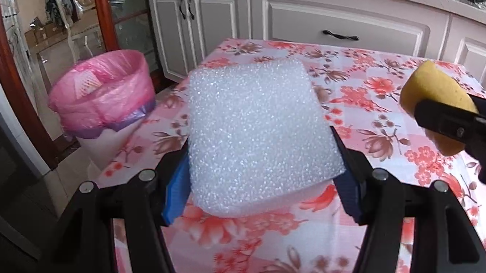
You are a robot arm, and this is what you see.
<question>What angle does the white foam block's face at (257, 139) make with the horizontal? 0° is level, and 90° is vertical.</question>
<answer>20°</answer>
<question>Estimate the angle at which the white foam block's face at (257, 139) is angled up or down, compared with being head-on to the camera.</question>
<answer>up by 24°</answer>
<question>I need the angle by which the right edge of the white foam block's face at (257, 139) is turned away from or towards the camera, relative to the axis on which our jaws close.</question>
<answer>away from the camera by 3°</answer>
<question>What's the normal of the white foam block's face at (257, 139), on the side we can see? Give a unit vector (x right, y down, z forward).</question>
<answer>[-0.01, -0.41, -0.91]</answer>
